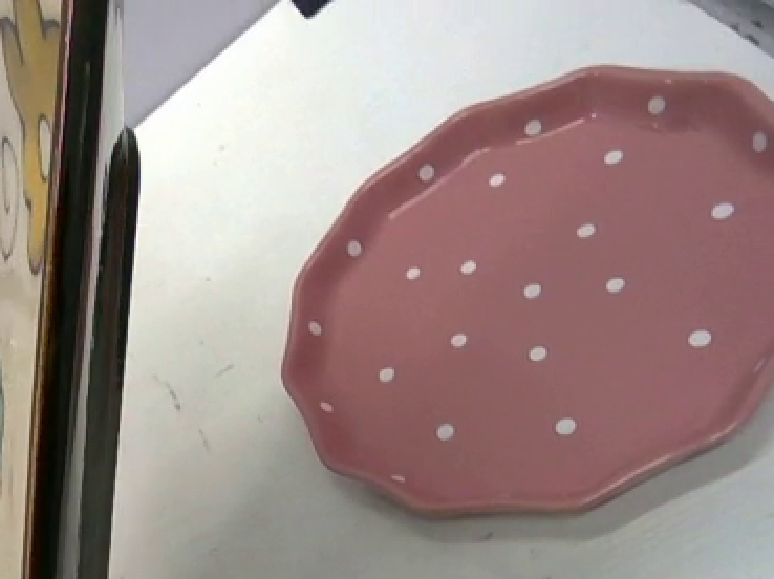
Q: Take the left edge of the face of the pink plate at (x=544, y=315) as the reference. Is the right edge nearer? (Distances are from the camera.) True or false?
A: True
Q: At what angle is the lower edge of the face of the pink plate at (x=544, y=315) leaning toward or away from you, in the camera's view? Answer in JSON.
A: {"direction": "toward", "degrees": 32}
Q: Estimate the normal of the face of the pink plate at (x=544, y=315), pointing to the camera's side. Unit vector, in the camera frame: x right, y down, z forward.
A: [-0.39, -0.54, -0.75]
